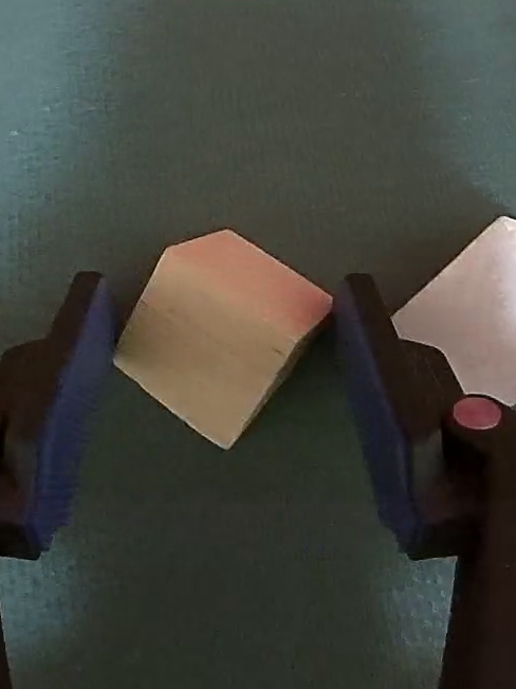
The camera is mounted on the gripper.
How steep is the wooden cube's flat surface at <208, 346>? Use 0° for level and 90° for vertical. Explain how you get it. Normal (right, down, forward): (-0.36, 0.29, -0.89)
Up: (0.11, -0.34, -0.93)
Result: 46 deg
